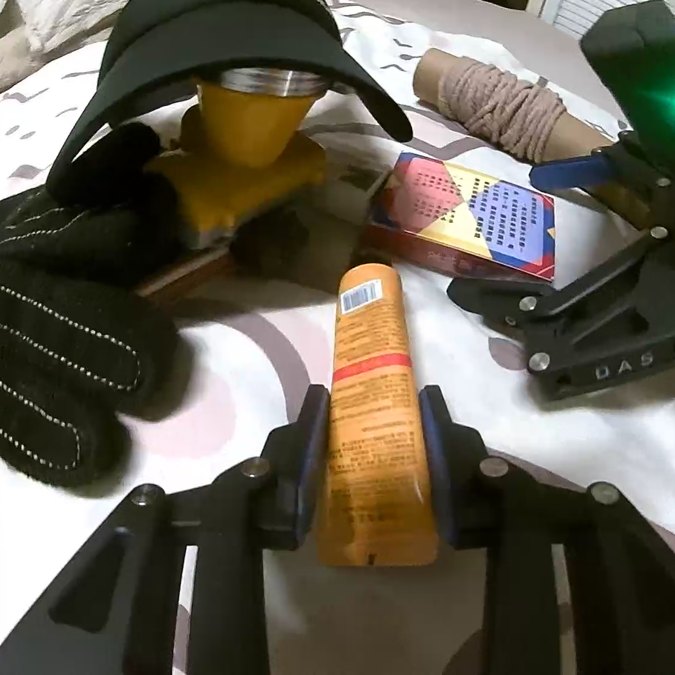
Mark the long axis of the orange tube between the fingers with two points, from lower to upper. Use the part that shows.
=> (378,567) and (370,263)
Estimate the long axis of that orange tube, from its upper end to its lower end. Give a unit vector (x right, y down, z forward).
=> (-0.04, 0.80, -0.60)
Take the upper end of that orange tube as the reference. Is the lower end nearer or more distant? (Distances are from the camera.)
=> Nearer.
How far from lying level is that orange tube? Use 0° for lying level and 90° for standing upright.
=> 7 degrees.
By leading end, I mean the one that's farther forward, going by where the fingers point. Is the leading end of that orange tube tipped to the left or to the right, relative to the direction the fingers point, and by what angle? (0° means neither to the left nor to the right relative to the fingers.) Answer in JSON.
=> {"direction": "left", "degrees": 1}
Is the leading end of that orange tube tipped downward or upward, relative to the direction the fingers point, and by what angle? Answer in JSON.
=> {"direction": "up", "degrees": 32}
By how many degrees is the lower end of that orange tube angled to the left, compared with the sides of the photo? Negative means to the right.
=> -1
